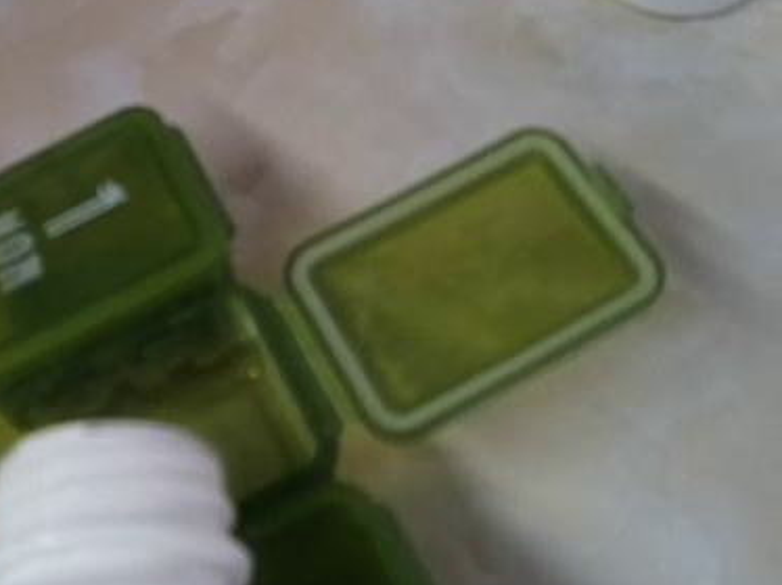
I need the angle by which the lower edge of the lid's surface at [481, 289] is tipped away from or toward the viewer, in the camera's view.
Toward the viewer by 27 degrees
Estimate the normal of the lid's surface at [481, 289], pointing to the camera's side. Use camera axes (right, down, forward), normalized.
(-0.08, -0.46, -0.88)
